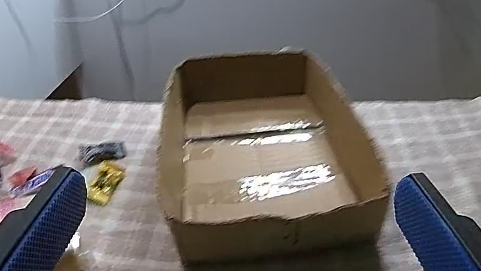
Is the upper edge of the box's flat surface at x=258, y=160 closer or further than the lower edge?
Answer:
further
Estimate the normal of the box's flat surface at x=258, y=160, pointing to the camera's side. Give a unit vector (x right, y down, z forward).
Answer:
[-0.05, -0.79, -0.61]
